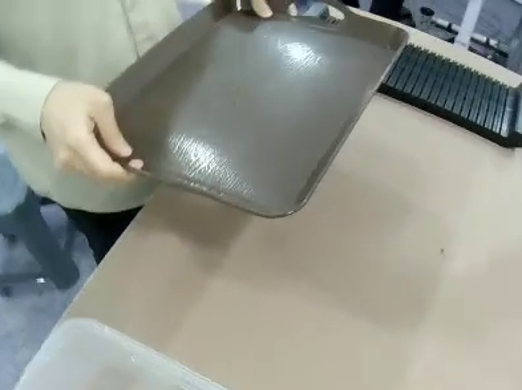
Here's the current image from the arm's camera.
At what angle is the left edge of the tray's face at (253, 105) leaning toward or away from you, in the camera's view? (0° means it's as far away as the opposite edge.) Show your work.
Normal (right, down, forward): (-0.05, -0.64, -0.76)
Result: away by 6°

